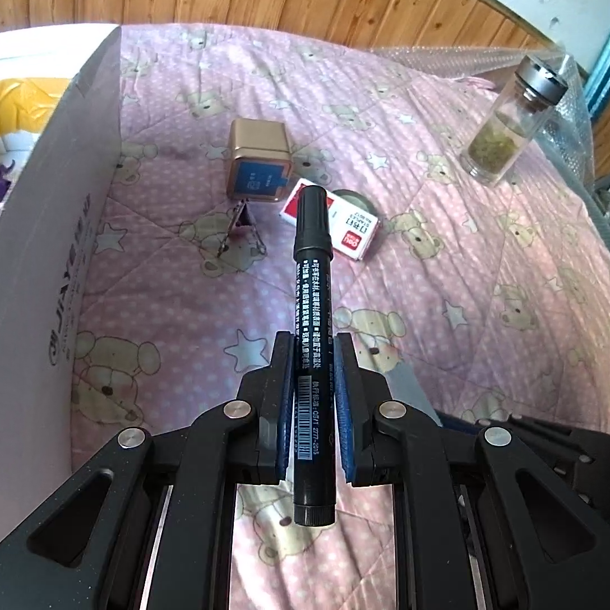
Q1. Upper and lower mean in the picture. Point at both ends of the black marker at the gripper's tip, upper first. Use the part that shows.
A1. (x=312, y=185) and (x=316, y=526)

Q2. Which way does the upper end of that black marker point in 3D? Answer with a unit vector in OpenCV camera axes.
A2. (0.00, -0.93, 0.36)

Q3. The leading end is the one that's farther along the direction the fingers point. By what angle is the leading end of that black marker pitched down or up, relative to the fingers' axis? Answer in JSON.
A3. {"direction": "up", "degrees": 45}

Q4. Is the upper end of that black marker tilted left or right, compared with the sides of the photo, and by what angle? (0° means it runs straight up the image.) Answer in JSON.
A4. {"direction": "left", "degrees": 1}

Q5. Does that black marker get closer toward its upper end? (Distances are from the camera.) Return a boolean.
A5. False

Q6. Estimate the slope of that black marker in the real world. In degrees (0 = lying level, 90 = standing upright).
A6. 6°.

